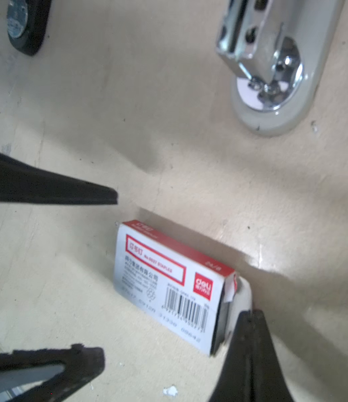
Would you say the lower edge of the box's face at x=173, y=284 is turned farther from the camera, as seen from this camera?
Yes.

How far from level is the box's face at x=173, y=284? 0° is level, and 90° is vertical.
3°.

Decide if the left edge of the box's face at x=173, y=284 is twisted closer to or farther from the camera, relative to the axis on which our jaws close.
Farther from the camera.

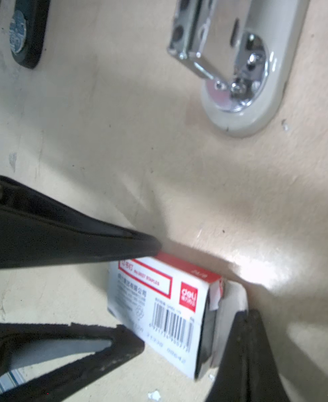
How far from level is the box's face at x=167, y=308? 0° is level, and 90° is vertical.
3°.

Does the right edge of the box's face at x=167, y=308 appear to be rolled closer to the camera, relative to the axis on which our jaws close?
Yes.

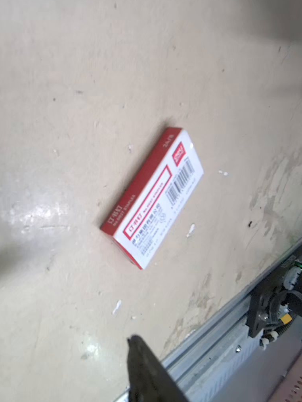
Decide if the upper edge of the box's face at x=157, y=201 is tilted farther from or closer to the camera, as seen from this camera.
Closer to the camera.

